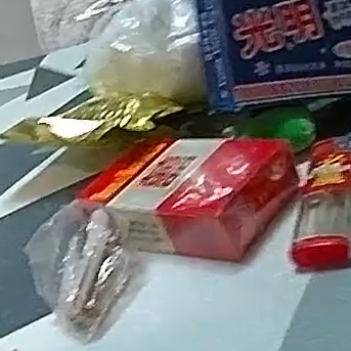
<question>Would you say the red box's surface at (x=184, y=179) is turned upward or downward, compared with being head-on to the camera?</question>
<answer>up</answer>
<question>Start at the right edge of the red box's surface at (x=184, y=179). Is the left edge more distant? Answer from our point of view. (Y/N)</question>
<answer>Y</answer>
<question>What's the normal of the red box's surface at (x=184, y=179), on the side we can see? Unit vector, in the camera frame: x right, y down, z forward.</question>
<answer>[-0.37, -0.82, -0.43]</answer>
